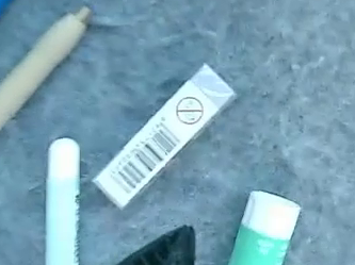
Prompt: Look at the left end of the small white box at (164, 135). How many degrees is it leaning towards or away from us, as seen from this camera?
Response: 6° away.

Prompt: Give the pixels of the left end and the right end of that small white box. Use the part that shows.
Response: (105, 195) and (222, 78)

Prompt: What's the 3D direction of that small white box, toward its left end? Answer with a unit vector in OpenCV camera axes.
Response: (-0.70, 0.71, 0.09)

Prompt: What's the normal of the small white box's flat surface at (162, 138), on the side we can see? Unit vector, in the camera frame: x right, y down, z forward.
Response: (-0.14, -0.02, -0.99)

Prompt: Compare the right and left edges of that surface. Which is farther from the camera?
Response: Left.

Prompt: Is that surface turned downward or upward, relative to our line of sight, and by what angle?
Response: 0°.

